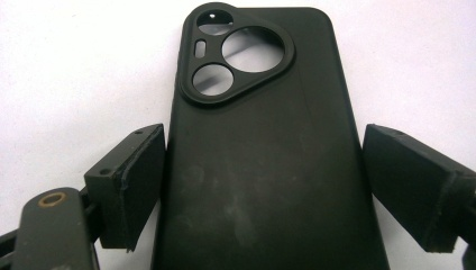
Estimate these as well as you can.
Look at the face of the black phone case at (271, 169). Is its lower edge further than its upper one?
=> No.
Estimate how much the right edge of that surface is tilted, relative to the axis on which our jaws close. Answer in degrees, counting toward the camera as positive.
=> 1
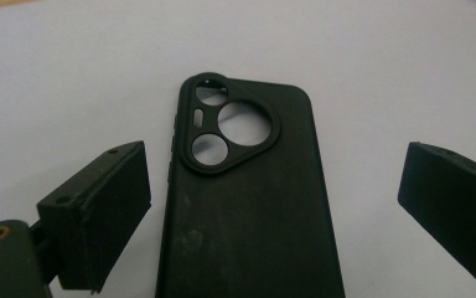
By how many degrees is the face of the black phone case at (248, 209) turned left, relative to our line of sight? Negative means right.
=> -12
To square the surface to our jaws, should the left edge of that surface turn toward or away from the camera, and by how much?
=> Turn it 11° away from the camera.
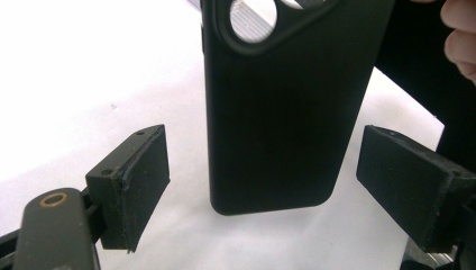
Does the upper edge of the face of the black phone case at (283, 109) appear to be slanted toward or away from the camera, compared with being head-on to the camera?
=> Toward.
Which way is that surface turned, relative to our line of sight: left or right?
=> Right.
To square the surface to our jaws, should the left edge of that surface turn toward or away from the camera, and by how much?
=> Turn it 11° away from the camera.
